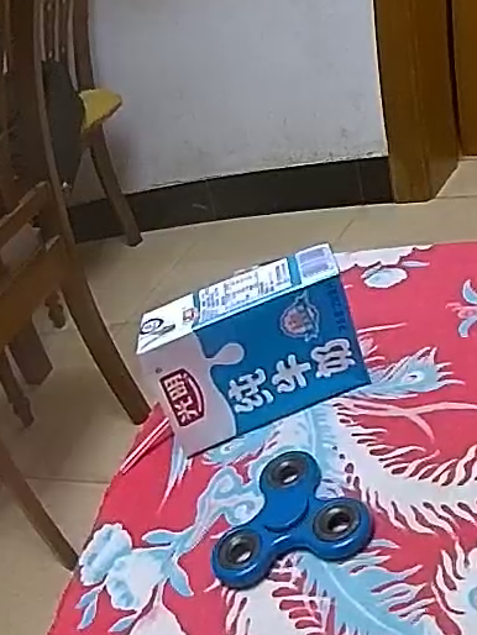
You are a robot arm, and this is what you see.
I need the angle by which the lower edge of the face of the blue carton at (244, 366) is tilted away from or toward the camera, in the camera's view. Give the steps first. Normal (right, down, forward): x=0.06, y=0.43, z=-0.90
Result: Away from the camera by 29°.
